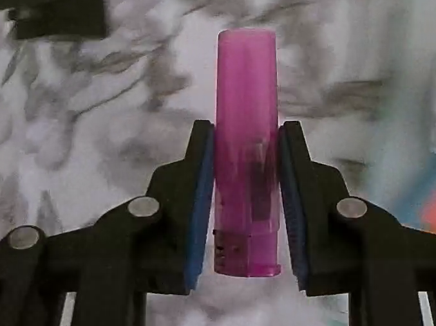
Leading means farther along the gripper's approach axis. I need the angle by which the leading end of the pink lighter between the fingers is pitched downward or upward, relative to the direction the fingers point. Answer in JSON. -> {"direction": "up", "degrees": 53}
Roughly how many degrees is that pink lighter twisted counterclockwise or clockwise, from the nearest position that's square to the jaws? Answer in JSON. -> {"direction": "CW", "degrees": 1}
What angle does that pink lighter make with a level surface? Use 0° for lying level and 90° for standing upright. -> 5 degrees
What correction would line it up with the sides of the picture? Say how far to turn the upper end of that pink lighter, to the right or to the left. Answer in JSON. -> {"turn": "left", "degrees": 1}
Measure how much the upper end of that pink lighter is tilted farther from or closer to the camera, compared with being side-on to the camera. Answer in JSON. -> {"direction": "farther", "degrees": 5}
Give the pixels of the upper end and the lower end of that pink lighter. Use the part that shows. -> (247, 29) and (244, 276)
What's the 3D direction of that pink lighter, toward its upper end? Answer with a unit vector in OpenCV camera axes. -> [0.03, -1.00, 0.05]
